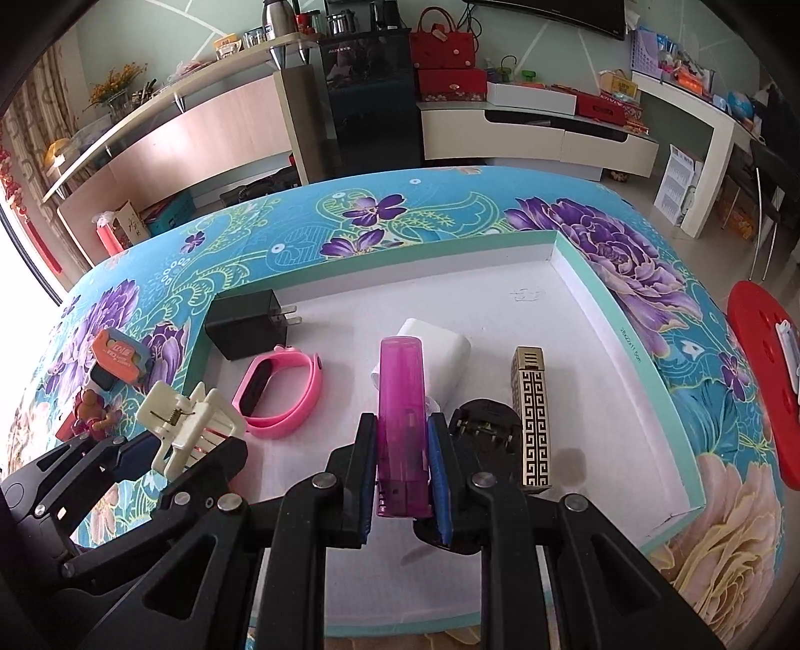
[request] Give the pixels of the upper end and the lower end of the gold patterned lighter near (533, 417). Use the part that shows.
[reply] (523, 346) and (537, 489)
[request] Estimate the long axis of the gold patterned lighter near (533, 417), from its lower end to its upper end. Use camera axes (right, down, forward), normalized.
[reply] x=0.10, y=-0.76, z=0.64
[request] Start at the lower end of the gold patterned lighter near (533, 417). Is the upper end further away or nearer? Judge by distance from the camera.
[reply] Further away
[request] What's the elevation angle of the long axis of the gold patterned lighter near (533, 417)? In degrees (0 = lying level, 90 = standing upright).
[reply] 3°
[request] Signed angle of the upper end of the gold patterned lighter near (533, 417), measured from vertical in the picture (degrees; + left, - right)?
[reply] 6
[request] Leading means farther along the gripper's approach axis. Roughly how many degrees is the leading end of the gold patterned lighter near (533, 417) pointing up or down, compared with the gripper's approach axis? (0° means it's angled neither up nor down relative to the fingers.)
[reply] Up by 38°
